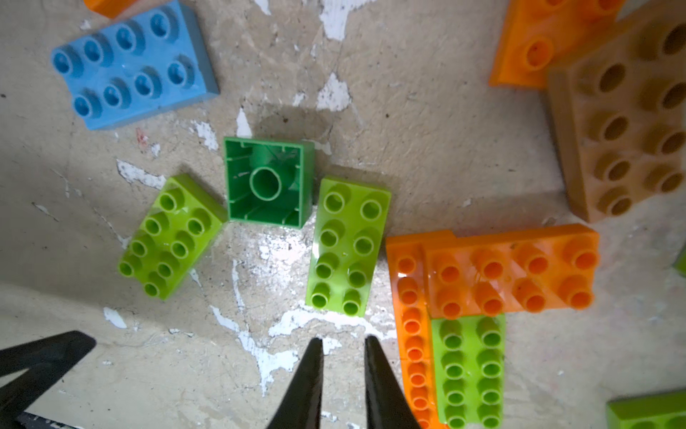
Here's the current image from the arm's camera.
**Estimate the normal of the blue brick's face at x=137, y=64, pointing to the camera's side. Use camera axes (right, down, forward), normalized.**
(-0.10, 0.30, -0.95)

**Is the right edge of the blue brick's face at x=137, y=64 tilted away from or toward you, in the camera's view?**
toward me

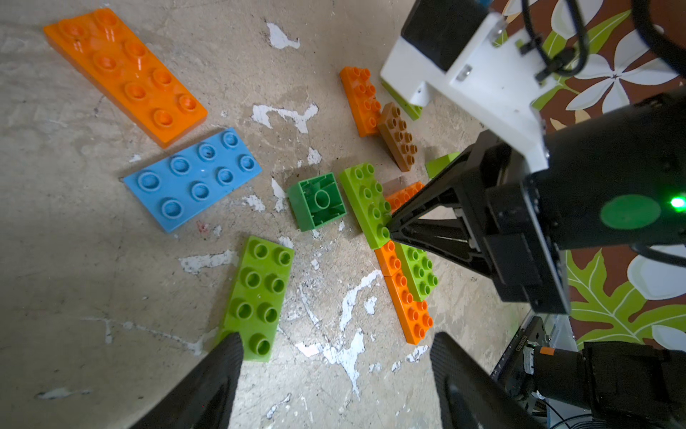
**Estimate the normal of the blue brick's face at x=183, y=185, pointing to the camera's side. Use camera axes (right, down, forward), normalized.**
(0.61, -0.19, -0.77)

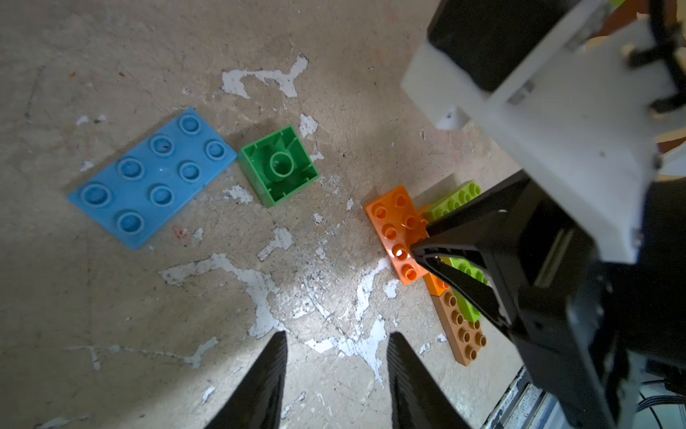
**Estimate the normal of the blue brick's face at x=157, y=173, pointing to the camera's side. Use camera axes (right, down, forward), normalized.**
(0.48, -0.10, -0.87)

